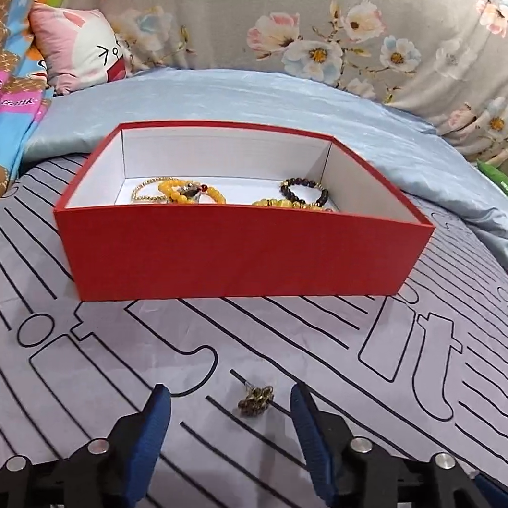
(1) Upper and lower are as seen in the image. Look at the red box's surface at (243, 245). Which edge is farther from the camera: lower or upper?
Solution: The lower edge
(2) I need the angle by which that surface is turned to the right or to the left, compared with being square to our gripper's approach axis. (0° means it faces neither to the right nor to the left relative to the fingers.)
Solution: To the right by 8 degrees
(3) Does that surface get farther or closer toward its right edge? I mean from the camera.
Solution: Farther
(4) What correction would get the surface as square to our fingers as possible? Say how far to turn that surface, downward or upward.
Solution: Turn it upward by 37 degrees
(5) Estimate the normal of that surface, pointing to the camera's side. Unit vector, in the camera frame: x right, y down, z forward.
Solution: x=0.17, y=0.65, z=-0.74
